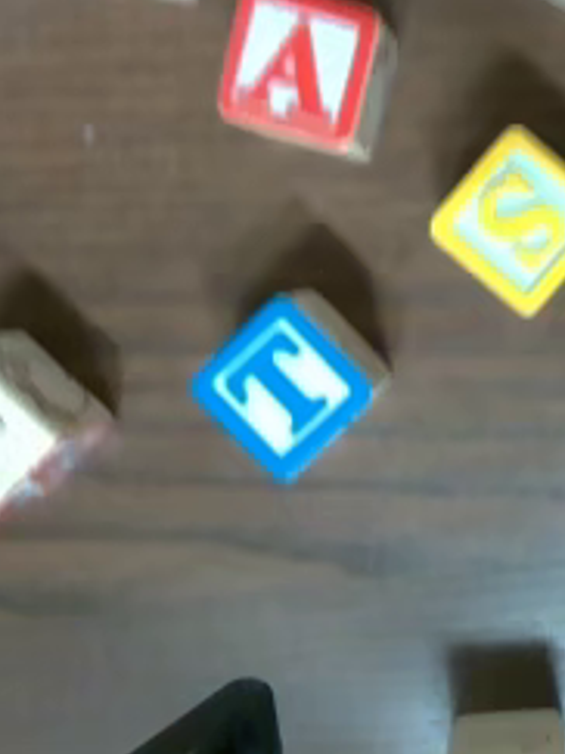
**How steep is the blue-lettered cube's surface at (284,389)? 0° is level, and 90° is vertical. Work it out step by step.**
Normal (right, down, forward): x=-0.24, y=0.13, z=-0.96
Up: x=-0.24, y=0.13, z=-0.96
Result: 0 degrees

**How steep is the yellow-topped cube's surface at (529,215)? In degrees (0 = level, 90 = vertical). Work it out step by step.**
Normal (right, down, forward): x=-0.25, y=0.12, z=-0.96
Up: x=-0.24, y=0.13, z=-0.96
Result: 1 degree

